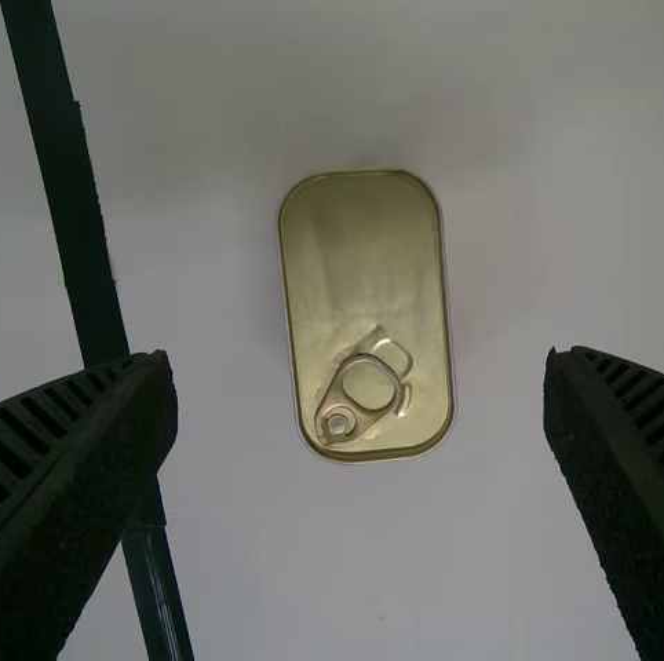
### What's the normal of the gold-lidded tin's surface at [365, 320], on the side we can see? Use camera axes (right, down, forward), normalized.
(-0.03, 0.12, -0.99)

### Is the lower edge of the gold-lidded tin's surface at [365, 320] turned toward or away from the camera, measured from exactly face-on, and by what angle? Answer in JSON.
{"direction": "away", "degrees": 6}

